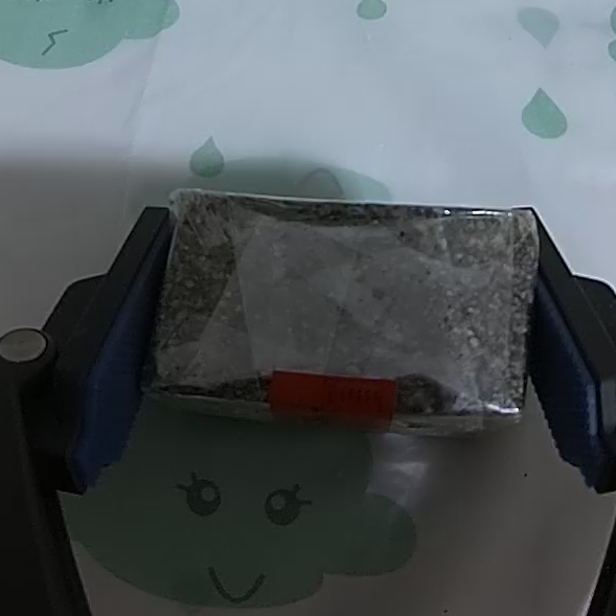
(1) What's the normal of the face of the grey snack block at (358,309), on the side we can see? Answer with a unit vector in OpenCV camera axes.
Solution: [-0.09, -0.18, -0.98]
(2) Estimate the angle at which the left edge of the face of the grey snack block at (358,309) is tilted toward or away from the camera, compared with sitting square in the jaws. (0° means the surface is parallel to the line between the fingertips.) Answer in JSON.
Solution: {"direction": "away", "degrees": 3}
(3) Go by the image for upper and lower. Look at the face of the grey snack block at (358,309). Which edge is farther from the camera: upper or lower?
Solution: Upper.
